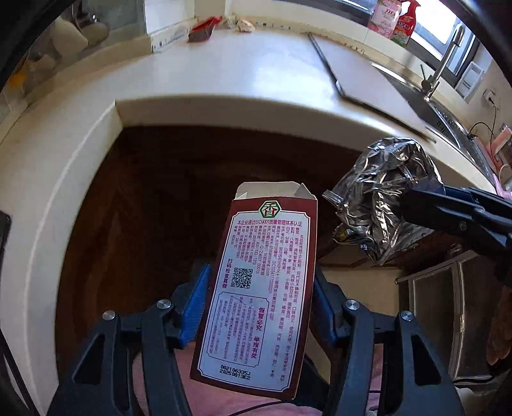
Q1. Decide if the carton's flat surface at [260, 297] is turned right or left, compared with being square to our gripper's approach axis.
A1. left

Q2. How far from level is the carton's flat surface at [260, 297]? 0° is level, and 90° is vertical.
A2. 16°

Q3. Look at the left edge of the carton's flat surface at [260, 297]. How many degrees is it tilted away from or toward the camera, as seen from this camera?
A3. 8° away

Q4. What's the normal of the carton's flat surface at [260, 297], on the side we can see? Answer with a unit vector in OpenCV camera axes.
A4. (-0.16, -0.51, -0.84)

